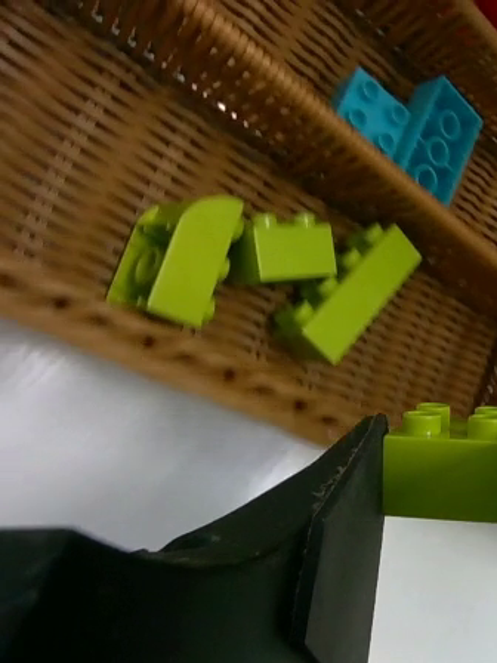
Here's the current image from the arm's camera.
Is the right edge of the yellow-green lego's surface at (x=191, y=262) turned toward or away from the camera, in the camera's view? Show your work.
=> Normal (right, down, forward): [0.51, 0.00, -0.86]
Result: Away
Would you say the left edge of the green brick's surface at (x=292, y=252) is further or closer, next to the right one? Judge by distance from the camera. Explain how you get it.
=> Normal (right, down, forward): [0.35, -0.01, -0.94]
Result: Closer
